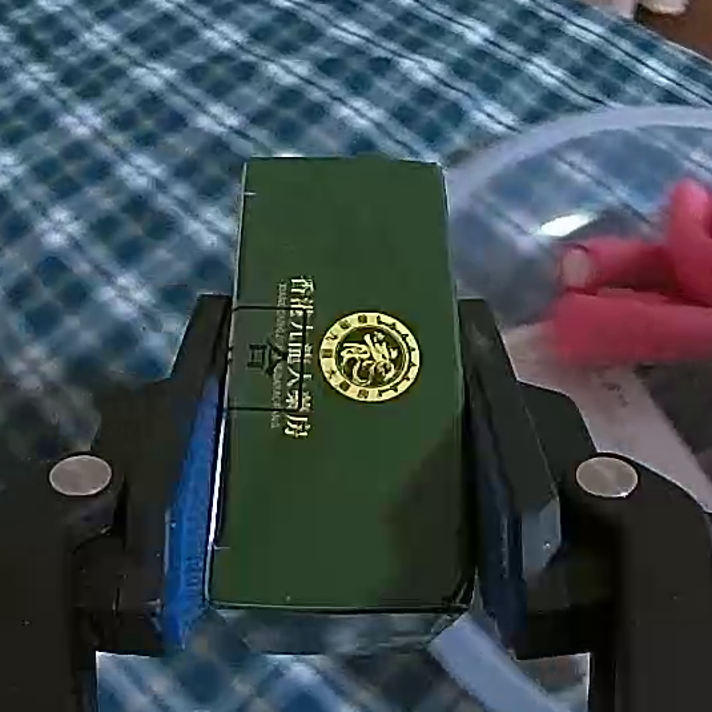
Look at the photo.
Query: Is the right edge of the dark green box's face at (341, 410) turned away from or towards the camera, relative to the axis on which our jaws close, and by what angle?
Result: 2 degrees towards
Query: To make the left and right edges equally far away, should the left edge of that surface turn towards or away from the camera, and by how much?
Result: turn it 2 degrees towards the camera
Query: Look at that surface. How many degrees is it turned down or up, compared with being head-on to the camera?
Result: 21 degrees up
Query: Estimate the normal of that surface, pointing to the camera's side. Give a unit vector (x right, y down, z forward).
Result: (-0.01, -0.42, -0.91)
